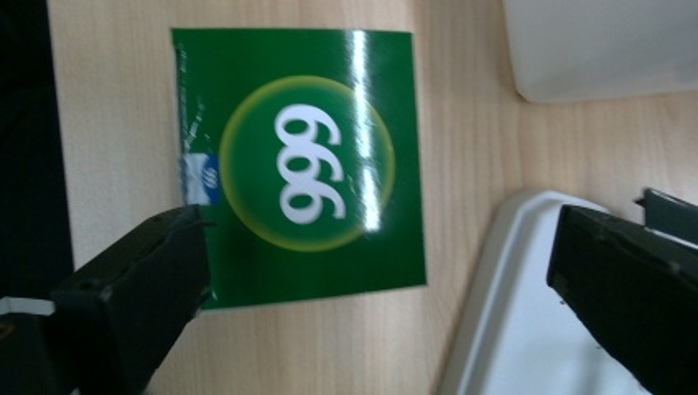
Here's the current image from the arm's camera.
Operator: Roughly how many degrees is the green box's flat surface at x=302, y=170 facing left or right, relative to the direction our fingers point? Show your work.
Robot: Normal (right, down, forward): x=0.17, y=0.01, z=-0.99
Fingers: x=-0.01, y=-0.31, z=0.95
Result: right by 10°
